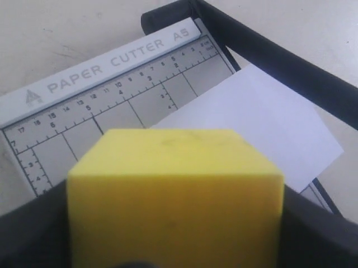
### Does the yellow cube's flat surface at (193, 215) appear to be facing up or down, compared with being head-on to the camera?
down

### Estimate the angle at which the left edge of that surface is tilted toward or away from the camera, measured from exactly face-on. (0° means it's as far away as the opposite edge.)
7° toward

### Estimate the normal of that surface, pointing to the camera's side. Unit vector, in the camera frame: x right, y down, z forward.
[0.06, 0.16, -0.99]

